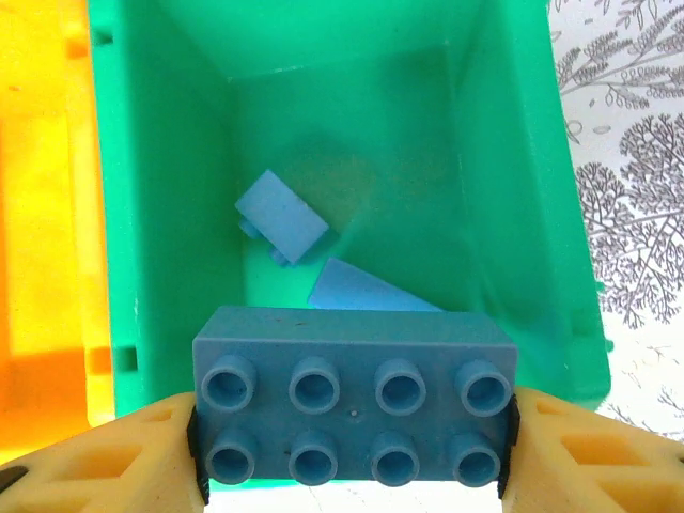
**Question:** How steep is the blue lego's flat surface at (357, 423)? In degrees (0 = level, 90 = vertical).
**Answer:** 15 deg

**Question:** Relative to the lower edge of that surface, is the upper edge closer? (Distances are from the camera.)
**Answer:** Yes

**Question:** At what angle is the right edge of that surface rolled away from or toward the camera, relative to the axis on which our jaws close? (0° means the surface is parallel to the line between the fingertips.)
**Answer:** 0 deg

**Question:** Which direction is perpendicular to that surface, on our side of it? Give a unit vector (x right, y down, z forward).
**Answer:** (-0.01, 0.20, -0.98)

